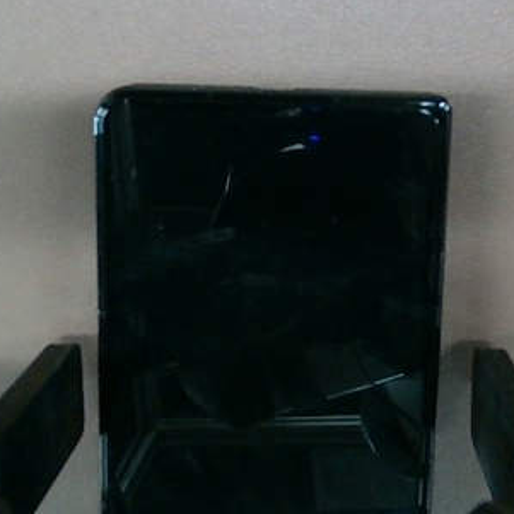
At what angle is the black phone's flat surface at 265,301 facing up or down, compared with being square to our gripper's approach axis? 2 deg down
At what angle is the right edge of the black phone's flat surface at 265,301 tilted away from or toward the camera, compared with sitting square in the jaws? 1 deg away from the camera
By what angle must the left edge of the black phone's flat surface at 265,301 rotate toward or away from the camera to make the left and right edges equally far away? turn it 4 deg toward the camera
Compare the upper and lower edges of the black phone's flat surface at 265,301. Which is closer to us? the upper edge
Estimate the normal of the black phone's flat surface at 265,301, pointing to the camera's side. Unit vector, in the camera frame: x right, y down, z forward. [-0.07, 0.33, -0.94]
